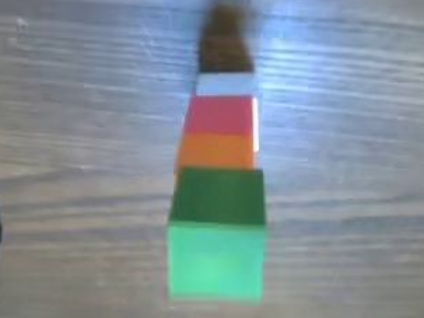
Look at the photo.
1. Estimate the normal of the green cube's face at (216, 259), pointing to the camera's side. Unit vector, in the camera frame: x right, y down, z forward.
x=-0.11, y=0.47, z=-0.88
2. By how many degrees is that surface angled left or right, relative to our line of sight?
7 degrees left
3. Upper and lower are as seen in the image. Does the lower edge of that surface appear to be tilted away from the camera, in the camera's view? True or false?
true
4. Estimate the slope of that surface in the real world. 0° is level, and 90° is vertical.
7 degrees
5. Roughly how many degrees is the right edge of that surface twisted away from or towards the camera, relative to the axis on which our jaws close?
5 degrees towards the camera
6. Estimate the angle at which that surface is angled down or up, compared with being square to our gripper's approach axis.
11 degrees up
